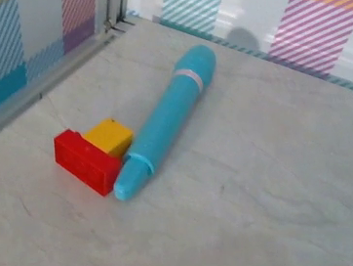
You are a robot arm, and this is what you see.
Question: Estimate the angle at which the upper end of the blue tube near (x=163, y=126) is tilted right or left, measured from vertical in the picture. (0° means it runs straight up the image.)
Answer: 30° right

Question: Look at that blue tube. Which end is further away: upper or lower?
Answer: Upper

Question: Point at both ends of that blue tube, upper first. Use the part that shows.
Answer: (x=208, y=47) and (x=121, y=200)

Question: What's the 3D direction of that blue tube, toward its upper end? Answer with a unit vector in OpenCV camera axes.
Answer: x=0.33, y=-0.64, z=0.69

